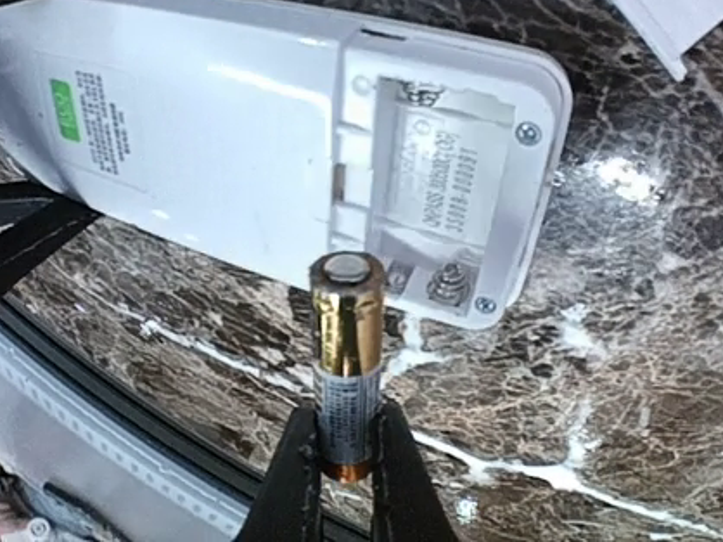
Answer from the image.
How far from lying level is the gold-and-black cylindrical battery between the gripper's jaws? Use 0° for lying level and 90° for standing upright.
15 deg
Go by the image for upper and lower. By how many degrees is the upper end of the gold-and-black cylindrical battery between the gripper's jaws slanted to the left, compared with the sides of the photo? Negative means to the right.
-3
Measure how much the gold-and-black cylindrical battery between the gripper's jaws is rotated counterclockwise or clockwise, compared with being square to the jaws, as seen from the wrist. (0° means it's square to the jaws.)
2 deg CW
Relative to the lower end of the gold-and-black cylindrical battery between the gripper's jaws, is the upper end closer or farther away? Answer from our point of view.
closer
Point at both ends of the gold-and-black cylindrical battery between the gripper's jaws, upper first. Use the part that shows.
[353, 253] and [343, 482]
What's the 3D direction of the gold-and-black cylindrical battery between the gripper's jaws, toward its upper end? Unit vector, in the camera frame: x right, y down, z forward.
x=0.04, y=-0.87, z=-0.50
